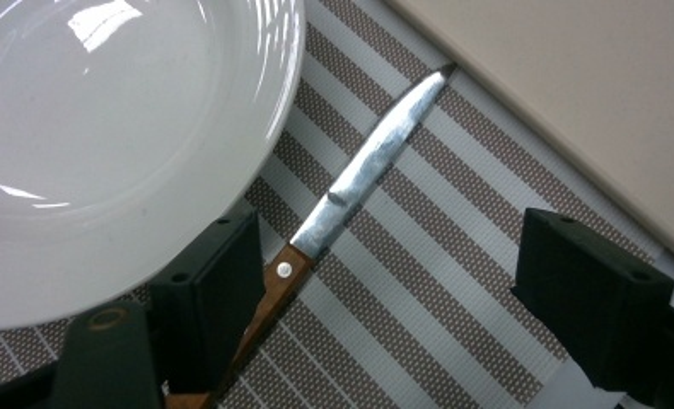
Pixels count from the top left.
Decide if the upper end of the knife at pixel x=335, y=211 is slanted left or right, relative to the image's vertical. Right.
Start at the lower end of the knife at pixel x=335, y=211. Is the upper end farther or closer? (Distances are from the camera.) Farther.
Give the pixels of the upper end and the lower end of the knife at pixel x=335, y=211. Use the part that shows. x=444, y=59 and x=219, y=372
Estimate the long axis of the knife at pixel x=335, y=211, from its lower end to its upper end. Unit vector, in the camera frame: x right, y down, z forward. [0.58, -0.80, 0.16]
